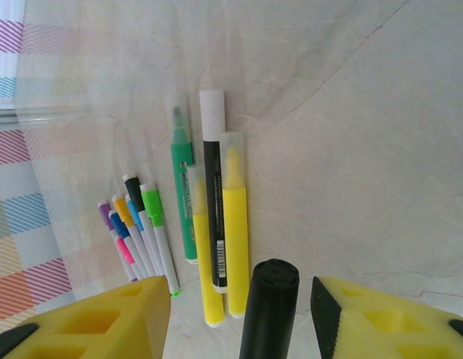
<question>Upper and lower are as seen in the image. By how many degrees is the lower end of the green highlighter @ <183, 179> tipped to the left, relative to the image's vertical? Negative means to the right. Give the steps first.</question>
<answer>Ends: lower <189, 264>; upper <176, 94>
Result: -5</answer>
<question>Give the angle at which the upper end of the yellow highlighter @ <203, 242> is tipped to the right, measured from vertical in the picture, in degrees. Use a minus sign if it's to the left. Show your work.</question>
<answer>Ends: upper <194, 165>; lower <213, 327>
Result: -7</answer>
